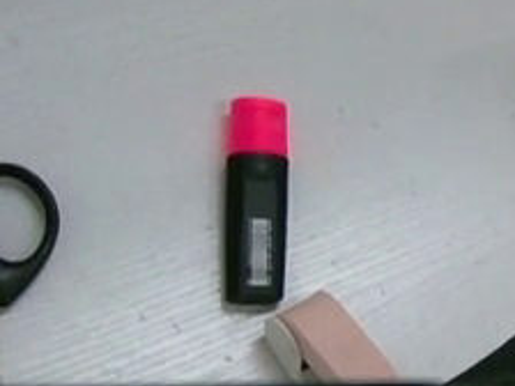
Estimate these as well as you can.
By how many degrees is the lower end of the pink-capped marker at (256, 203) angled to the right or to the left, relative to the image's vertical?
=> To the left by 3 degrees
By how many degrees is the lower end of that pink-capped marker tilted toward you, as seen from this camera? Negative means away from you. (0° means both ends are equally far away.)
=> 24
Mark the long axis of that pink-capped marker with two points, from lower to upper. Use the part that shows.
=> (251, 309) and (261, 98)
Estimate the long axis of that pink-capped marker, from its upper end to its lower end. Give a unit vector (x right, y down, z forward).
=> [-0.03, 0.91, -0.41]
